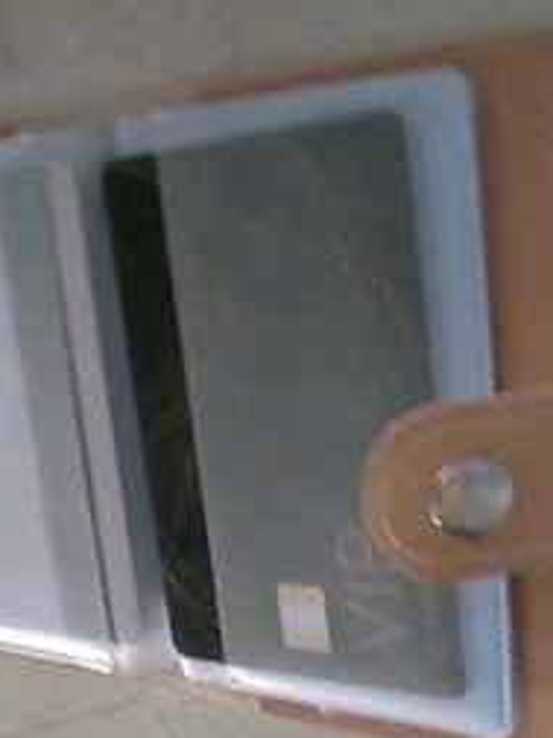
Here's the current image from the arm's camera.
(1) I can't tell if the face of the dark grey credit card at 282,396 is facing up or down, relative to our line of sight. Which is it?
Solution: down
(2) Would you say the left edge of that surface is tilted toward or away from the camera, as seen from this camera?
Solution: away
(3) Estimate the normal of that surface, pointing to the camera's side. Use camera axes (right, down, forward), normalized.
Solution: [-0.51, 0.20, -0.84]
